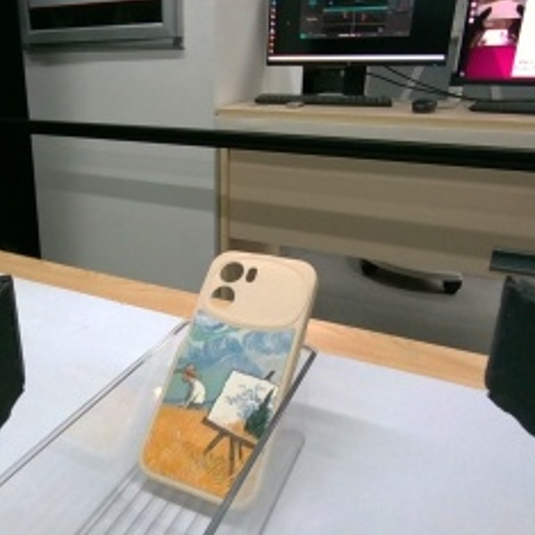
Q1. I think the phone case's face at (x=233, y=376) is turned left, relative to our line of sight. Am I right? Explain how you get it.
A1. Normal (right, down, forward): [-0.19, -0.51, -0.84]
Result: yes

